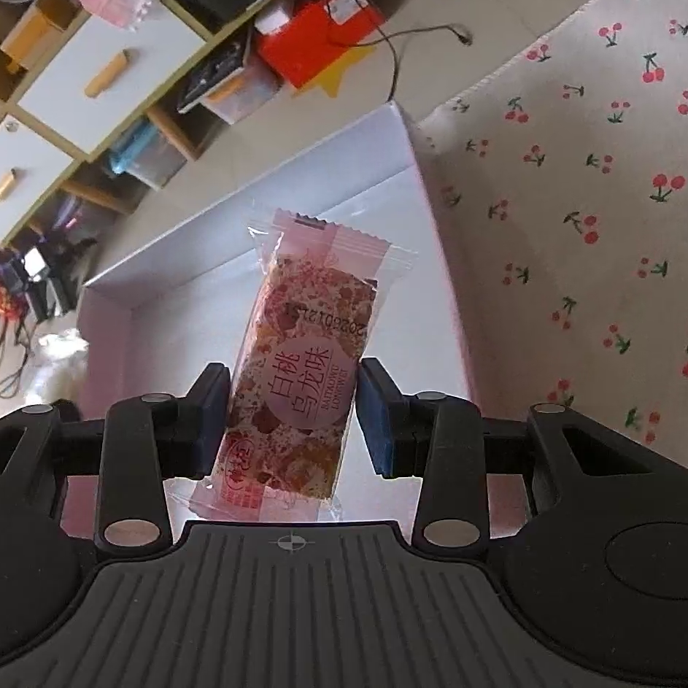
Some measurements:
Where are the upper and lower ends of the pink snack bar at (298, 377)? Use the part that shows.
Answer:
(334, 224) and (261, 529)
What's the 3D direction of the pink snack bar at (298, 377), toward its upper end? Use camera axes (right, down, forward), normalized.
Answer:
x=0.20, y=-0.96, z=0.21
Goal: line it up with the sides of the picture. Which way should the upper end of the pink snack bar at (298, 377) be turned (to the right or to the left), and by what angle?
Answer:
turn it left by 13°
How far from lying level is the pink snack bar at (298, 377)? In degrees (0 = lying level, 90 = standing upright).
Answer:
2°
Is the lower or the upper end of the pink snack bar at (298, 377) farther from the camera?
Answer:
upper
